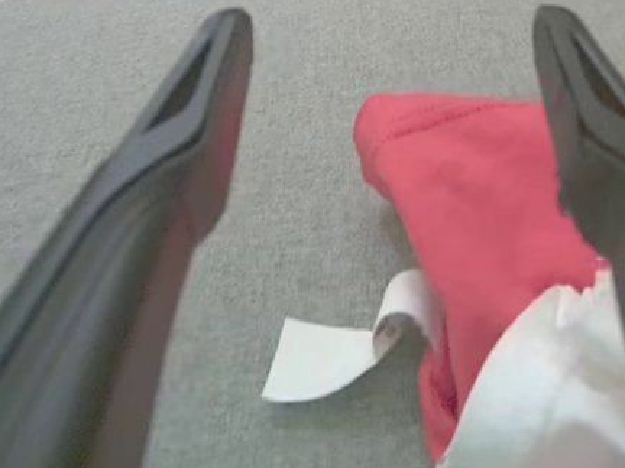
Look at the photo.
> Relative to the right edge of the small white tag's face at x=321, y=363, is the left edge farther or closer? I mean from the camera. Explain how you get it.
Normal (right, down, forward): [-0.17, -0.64, -0.75]
Result: Farther
